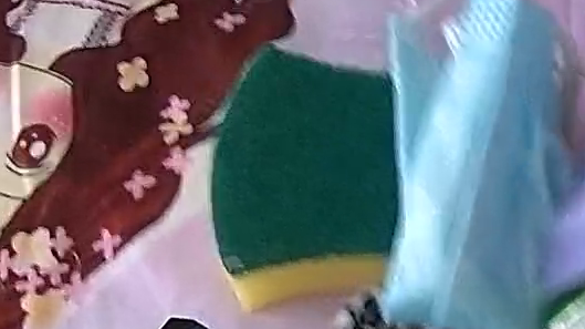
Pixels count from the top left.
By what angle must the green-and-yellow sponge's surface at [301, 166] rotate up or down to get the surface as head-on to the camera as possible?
Turn it down by 29°.
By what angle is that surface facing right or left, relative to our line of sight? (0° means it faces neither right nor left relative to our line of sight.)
Left by 5°.
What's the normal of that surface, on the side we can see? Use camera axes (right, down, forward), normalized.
(-0.08, -0.49, -0.87)
